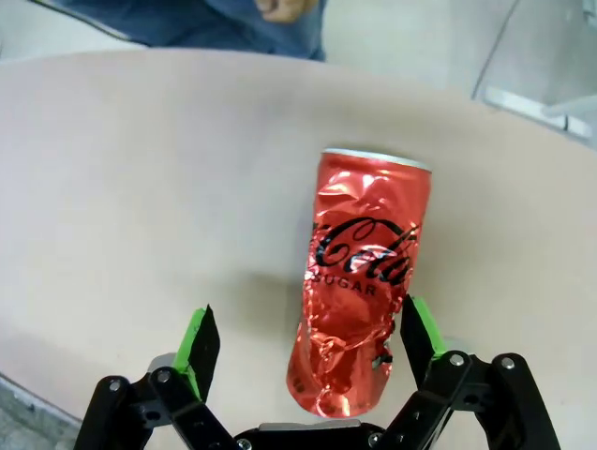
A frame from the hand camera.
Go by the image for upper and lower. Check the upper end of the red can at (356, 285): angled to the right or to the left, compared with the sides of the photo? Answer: To the right.
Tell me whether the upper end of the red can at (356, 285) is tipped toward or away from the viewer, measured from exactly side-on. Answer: Toward the viewer.
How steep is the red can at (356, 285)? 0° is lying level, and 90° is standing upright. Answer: 3°.
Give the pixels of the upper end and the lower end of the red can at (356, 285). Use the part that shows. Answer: (376, 153) and (329, 417)
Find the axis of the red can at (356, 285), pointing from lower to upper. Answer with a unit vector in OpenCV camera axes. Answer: x=0.11, y=-0.97, z=-0.20
